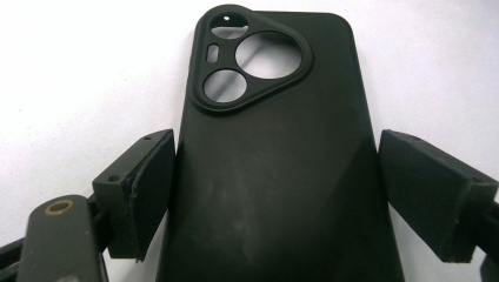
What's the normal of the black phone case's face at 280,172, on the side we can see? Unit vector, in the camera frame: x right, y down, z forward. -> (-0.01, -0.39, -0.92)
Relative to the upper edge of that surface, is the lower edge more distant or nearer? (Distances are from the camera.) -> nearer
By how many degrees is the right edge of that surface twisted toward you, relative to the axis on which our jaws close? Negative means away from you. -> 0
